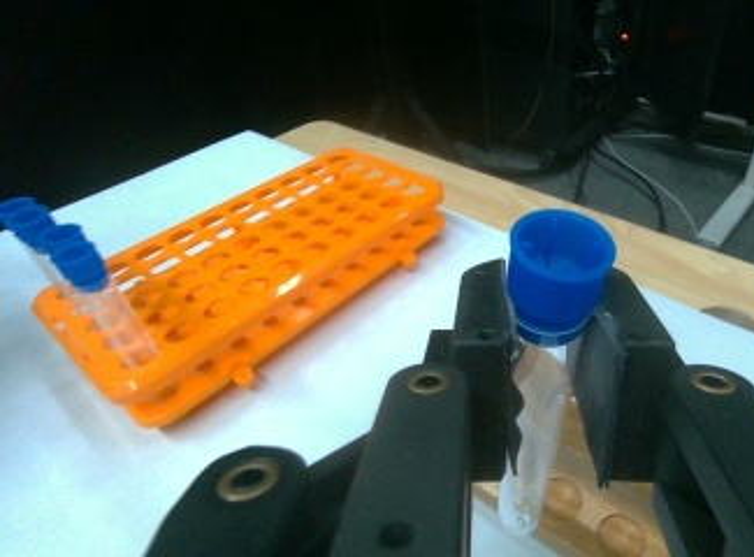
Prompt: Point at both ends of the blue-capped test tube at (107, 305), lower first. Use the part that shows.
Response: (144, 362) and (68, 244)

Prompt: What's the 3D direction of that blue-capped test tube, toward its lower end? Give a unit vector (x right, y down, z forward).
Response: x=0.10, y=0.74, z=0.66

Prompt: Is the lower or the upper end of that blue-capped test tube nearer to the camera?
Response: the upper end

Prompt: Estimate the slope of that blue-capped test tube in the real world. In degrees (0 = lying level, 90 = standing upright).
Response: 85 degrees

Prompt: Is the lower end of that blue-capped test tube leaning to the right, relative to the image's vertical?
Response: yes

